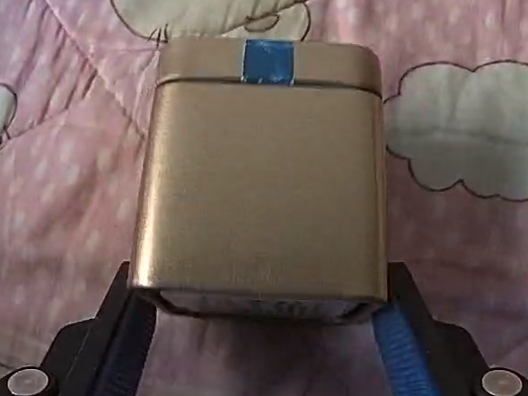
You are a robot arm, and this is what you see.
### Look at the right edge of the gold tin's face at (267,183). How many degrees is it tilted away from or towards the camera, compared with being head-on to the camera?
Towards by 2 degrees.

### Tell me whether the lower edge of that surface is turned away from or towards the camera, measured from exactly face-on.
Towards.

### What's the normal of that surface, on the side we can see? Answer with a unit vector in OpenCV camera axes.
(-0.04, -0.29, -0.95)

